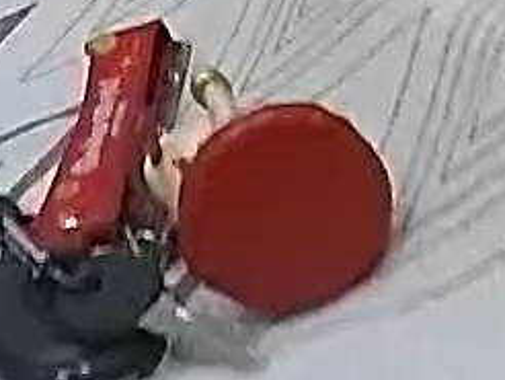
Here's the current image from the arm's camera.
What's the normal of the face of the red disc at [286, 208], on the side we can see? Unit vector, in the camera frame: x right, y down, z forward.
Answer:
x=0.13, y=0.14, z=-0.98
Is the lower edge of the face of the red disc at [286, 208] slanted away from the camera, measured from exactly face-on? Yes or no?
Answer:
Yes
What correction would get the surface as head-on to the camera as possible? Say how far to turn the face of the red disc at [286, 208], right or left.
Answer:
Turn it left by 8°
